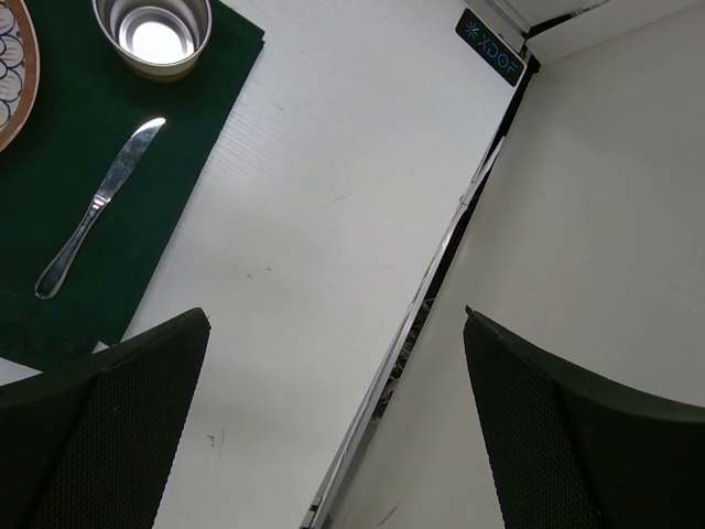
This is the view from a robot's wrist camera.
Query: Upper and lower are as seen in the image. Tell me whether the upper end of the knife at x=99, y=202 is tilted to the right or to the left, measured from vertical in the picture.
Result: right
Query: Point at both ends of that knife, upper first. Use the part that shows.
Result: x=157, y=114 and x=39, y=297
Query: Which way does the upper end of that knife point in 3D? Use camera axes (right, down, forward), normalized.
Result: [0.48, -0.87, 0.13]
